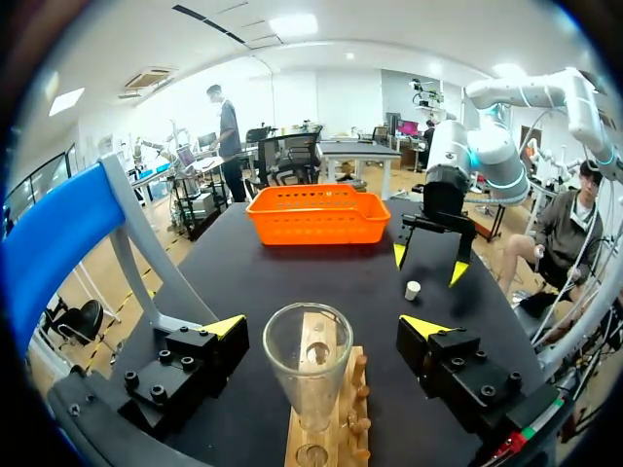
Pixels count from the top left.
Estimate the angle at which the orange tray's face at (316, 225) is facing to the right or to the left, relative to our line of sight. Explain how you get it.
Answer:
Normal (right, down, forward): [-0.05, 0.66, -0.75]
Result: 2° left
